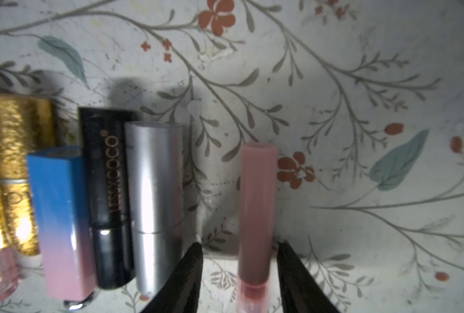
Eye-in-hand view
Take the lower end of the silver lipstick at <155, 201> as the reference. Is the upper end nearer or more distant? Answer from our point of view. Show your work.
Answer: Ends: upper <156, 121>; lower <155, 295>
Axis, lower to upper (right, down, forward): (0.09, -0.97, -0.22)
Result: Nearer.
